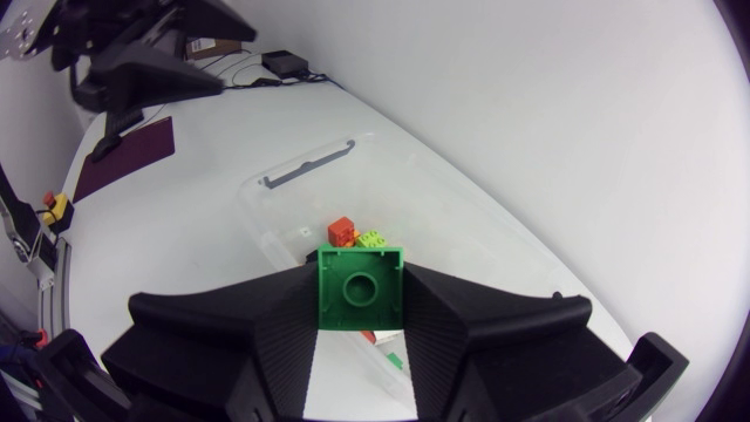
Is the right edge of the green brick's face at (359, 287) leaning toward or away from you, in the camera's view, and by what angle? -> toward me by 4 degrees
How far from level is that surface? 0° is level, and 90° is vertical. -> 35 degrees
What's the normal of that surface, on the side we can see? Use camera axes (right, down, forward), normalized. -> (0.00, -0.15, -0.99)
